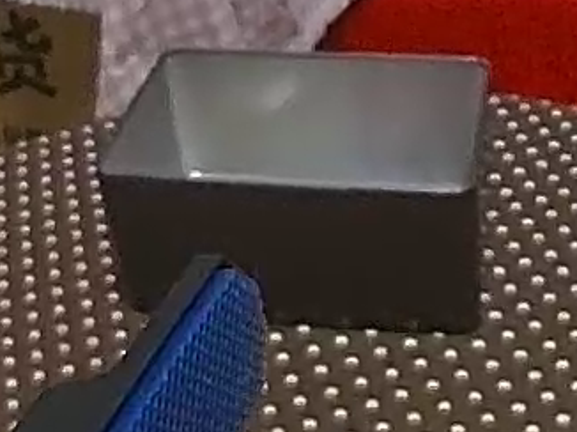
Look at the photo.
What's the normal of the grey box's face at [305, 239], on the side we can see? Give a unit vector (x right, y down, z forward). (-0.21, 0.60, -0.77)
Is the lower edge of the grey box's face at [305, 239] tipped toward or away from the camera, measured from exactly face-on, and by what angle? away from the camera by 39°
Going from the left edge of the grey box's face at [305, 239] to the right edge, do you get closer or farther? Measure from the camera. closer
